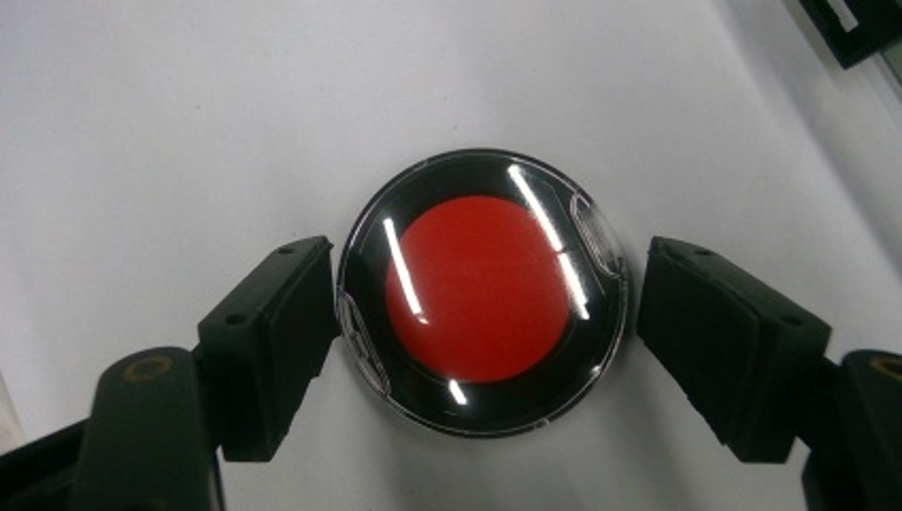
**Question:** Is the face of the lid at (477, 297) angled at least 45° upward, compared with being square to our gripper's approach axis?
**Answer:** No

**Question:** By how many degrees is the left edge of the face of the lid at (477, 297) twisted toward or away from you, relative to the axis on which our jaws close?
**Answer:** Away by 4°

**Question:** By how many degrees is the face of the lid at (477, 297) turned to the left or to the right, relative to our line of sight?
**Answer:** 0°

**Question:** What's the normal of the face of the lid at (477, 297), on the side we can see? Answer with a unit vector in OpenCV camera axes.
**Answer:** (-0.06, -0.06, -1.00)

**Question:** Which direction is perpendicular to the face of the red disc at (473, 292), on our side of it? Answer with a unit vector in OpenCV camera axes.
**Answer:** (-0.06, -0.07, -1.00)

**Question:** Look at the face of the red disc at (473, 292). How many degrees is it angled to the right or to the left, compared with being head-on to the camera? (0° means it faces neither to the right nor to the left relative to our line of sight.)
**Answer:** Left by 1°

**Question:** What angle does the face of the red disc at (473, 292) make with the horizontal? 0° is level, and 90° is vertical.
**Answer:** 1°

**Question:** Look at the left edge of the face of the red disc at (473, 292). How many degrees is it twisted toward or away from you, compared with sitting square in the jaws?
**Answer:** Away by 4°

